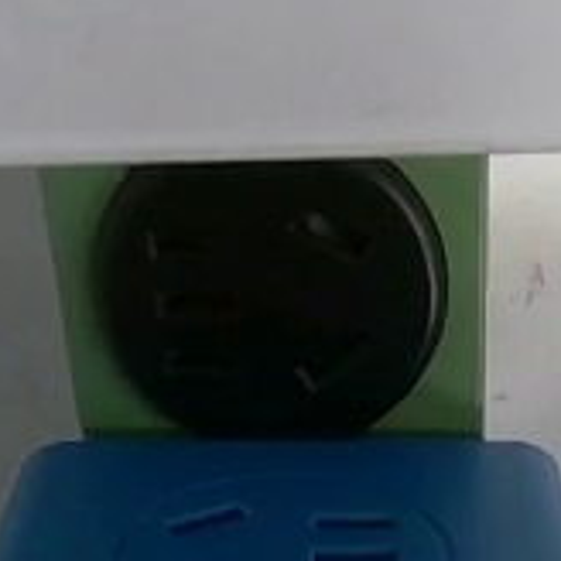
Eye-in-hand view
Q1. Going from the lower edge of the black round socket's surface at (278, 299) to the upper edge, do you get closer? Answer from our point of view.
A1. Yes.

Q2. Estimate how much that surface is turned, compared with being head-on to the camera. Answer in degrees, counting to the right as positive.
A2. -1

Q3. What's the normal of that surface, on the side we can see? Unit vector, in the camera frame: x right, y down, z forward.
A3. [-0.02, 0.38, -0.92]

